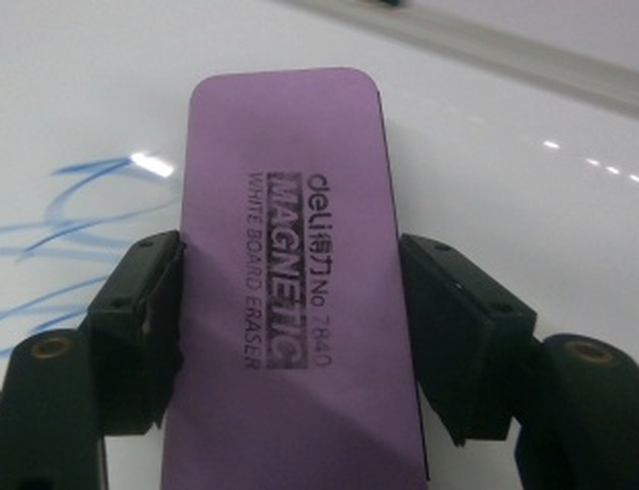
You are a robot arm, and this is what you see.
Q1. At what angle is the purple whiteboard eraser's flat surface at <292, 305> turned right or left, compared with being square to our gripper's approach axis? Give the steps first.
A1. Normal (right, down, forward): x=0.06, y=-0.30, z=-0.95
Fingers: x=-0.16, y=-0.31, z=0.94
Result: 7 degrees left

